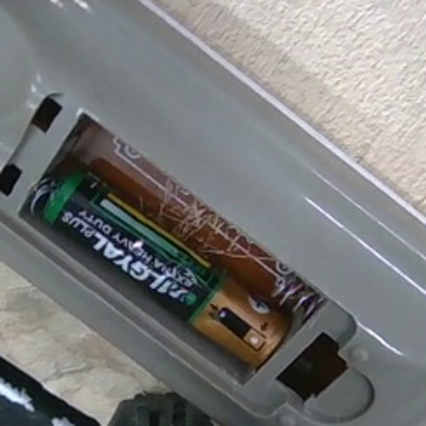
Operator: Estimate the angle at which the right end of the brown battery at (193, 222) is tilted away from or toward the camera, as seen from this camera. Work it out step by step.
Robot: Ends: right (309, 311); left (76, 133)
Axis, left to right (right, down, forward): (0.79, 0.61, 0.04)
Result: 1 degree away from the camera
